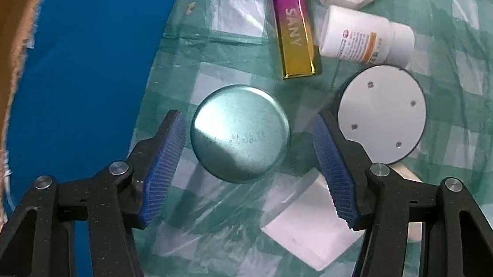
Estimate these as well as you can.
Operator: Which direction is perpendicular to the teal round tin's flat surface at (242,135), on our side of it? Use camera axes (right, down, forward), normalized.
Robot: [-0.10, 0.07, -0.99]
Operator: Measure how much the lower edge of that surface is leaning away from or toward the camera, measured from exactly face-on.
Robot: away by 4°
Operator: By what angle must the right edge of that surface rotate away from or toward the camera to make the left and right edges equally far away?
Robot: turn it away from the camera by 7°
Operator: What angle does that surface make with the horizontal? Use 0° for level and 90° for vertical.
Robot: 1°
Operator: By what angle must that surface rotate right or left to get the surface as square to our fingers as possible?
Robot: turn it right by 7°
